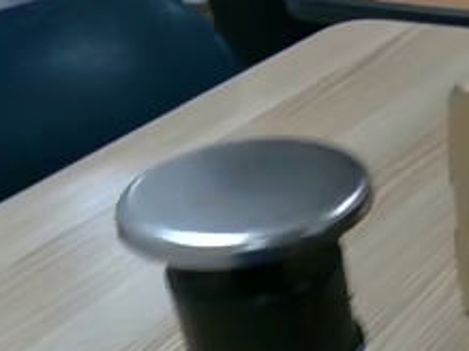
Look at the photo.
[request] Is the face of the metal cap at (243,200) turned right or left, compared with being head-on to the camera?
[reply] Left.
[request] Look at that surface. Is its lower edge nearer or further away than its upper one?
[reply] Nearer.
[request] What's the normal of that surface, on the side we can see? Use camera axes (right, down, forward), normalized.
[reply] (-0.16, -0.89, -0.42)
